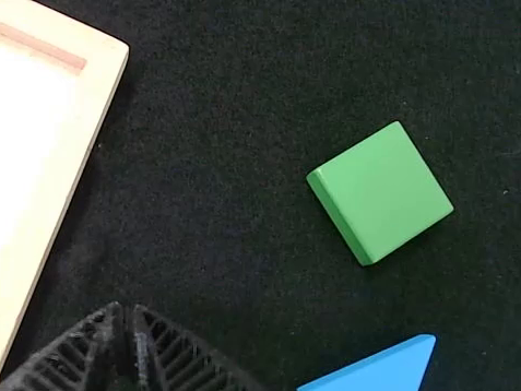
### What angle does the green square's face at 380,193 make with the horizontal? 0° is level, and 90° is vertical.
2 degrees

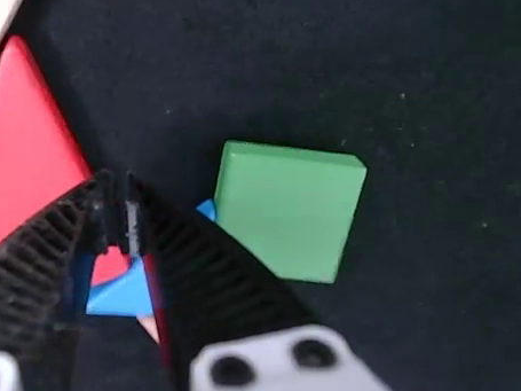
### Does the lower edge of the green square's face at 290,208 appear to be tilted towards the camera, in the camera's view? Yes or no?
no

